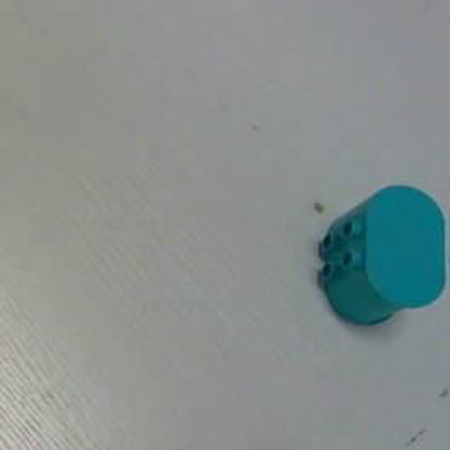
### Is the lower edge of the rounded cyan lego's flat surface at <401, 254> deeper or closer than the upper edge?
Closer.

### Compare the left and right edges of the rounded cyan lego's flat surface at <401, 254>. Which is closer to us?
Left.

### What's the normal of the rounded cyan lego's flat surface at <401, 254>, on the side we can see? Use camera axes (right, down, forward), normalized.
x=0.40, y=-0.38, z=-0.83

